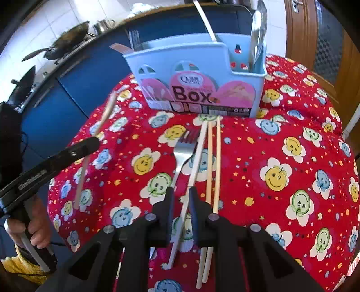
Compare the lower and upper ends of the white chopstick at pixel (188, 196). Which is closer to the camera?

The lower end.

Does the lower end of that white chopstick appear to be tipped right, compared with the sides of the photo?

No.

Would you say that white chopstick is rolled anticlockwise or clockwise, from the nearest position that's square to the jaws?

Clockwise.

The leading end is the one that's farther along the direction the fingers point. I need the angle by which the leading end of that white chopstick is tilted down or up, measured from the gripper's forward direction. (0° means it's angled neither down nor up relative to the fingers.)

Up by 50°.

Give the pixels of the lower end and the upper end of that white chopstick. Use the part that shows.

(168, 269) and (205, 120)

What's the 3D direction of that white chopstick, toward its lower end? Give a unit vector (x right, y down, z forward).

x=-0.25, y=0.84, z=-0.47

